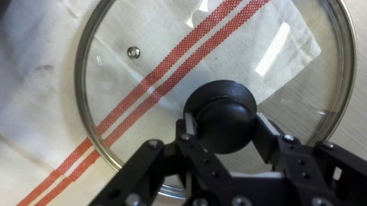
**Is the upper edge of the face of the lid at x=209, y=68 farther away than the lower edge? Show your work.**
Normal (right, down, forward): (0.01, 0.43, -0.90)
Result: no

